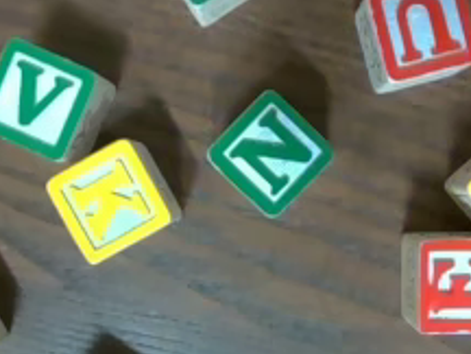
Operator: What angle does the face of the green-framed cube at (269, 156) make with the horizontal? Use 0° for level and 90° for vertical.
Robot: 0°.
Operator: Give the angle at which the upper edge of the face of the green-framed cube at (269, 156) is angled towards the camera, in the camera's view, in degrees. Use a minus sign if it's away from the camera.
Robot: -2
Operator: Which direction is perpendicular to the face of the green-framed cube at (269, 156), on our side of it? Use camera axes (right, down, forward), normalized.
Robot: [-0.04, 0.00, -1.00]
